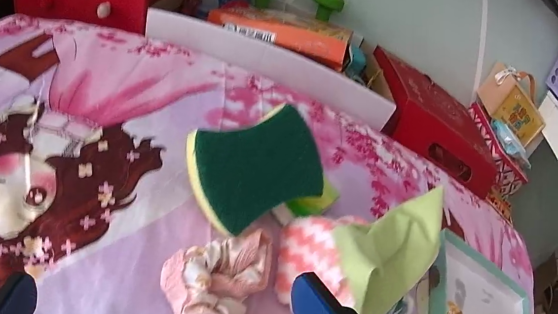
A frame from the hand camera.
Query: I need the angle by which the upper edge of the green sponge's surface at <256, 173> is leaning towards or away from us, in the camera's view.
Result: away by 5 deg
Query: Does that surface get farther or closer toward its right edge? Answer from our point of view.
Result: farther
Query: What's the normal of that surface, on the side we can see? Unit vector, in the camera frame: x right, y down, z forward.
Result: (0.46, -0.12, -0.88)
